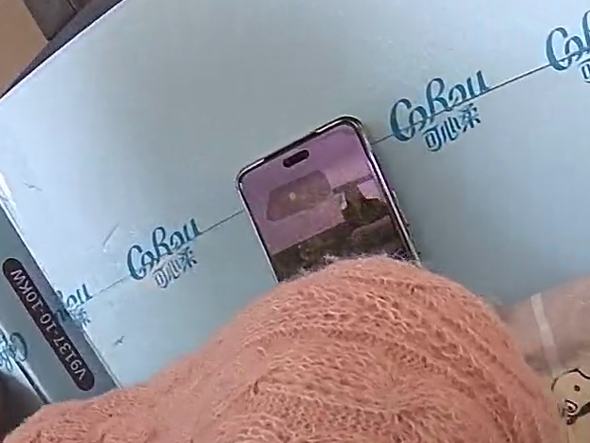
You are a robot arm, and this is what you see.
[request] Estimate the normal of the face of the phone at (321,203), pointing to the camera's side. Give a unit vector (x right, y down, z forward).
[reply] [-0.43, 0.04, -0.90]
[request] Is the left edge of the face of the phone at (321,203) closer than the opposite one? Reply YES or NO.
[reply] NO
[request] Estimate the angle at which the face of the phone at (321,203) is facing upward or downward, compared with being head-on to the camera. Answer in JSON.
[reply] {"direction": "down", "degrees": 1}
